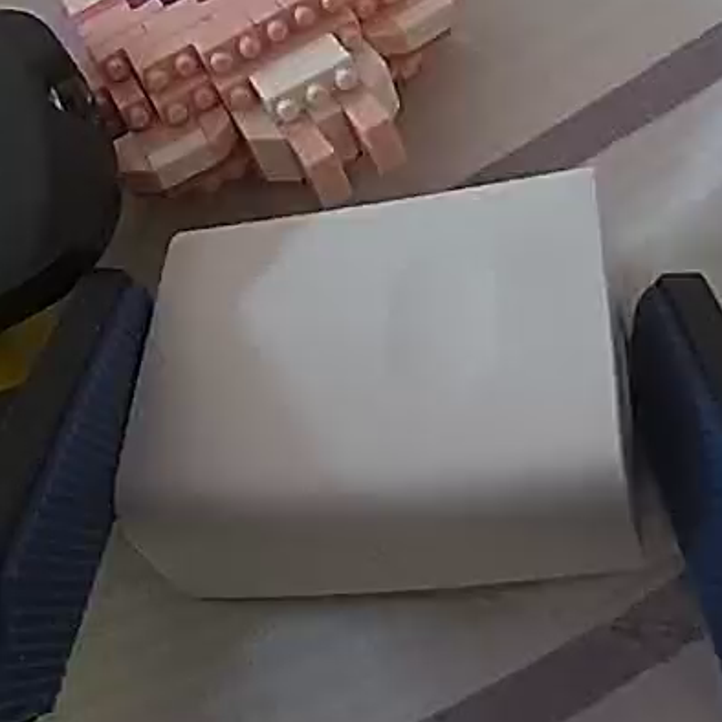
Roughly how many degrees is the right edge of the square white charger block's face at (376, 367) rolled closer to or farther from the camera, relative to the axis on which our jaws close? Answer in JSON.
{"direction": "closer", "degrees": 11}
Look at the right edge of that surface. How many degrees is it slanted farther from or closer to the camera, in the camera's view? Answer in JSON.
{"direction": "closer", "degrees": 13}
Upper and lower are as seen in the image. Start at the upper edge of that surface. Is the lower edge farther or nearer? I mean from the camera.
nearer
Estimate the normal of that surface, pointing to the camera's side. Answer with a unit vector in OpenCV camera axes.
[-0.21, -0.52, -0.83]
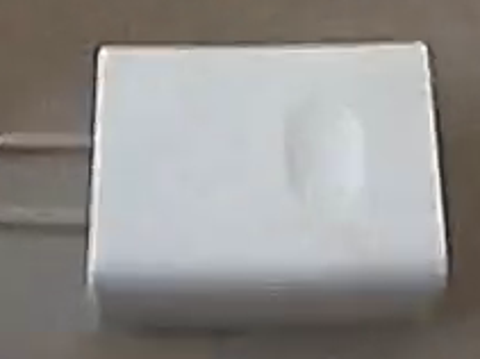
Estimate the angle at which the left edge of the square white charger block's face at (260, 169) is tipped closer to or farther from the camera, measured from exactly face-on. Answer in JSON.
{"direction": "closer", "degrees": 1}
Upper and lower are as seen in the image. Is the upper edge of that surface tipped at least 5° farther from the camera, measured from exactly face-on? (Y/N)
Y
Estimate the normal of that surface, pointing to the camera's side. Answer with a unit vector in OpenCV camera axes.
[0.01, -0.40, -0.92]
